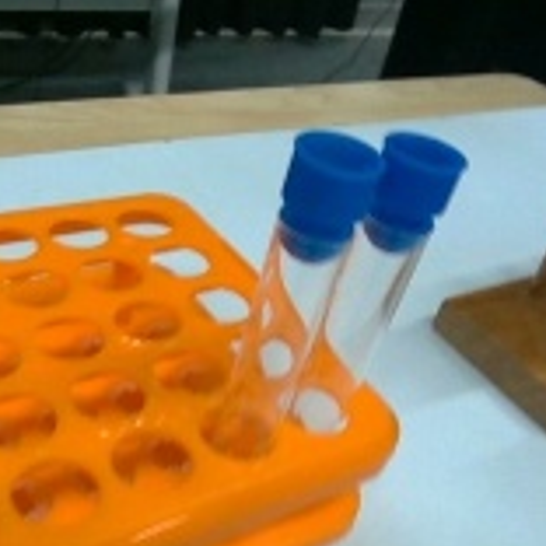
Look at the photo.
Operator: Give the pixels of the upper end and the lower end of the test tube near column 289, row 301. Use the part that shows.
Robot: column 344, row 135 and column 238, row 458
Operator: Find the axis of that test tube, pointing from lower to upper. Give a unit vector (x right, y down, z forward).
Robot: (0.23, -0.77, -0.60)
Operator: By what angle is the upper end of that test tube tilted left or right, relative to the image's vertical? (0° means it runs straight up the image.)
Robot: Right by 18 degrees
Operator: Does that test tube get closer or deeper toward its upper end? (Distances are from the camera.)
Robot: Closer
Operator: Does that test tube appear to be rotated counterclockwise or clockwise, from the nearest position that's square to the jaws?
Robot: Clockwise
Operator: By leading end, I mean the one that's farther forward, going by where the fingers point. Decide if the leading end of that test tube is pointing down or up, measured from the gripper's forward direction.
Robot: Down
